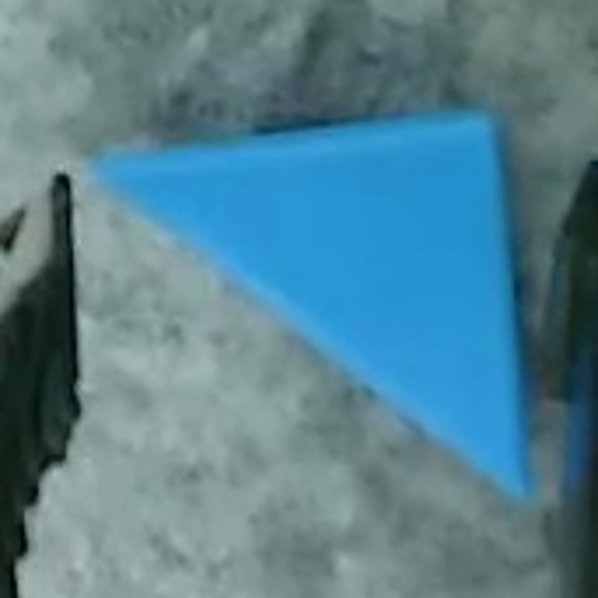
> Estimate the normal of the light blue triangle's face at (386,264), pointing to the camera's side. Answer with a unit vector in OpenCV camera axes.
(0.08, 0.34, -0.94)
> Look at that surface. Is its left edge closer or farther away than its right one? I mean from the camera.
Closer
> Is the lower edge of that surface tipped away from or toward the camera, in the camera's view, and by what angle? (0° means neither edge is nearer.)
19 degrees away from the camera
